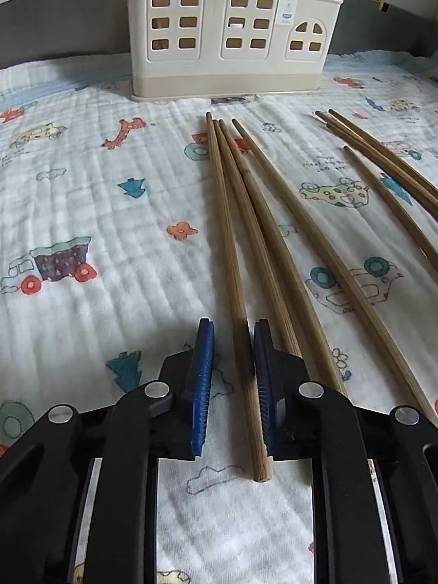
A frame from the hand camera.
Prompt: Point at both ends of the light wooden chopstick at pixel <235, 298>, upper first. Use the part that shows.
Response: <209, 112> and <262, 481>

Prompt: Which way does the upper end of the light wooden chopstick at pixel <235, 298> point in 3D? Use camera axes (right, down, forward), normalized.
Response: x=-0.10, y=-0.88, z=0.47

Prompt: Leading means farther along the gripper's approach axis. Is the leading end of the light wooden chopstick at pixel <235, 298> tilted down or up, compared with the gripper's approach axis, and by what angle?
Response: up by 39°

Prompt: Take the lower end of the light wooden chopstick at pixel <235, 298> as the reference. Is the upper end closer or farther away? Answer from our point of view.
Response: farther away

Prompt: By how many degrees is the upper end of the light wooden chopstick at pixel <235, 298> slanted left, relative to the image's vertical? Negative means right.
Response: 8

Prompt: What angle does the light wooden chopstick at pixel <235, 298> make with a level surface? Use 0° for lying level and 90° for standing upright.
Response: 1°

